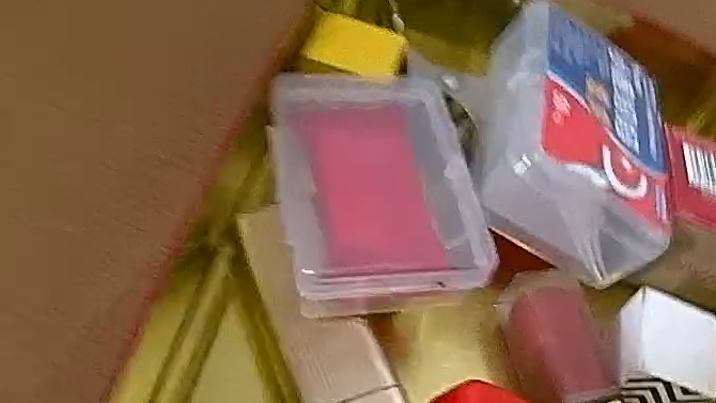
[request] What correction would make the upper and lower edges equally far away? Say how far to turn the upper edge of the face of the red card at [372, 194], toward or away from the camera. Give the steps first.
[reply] Normal (right, down, forward): (0.12, -0.55, -0.83)
Result: turn it 34 degrees toward the camera
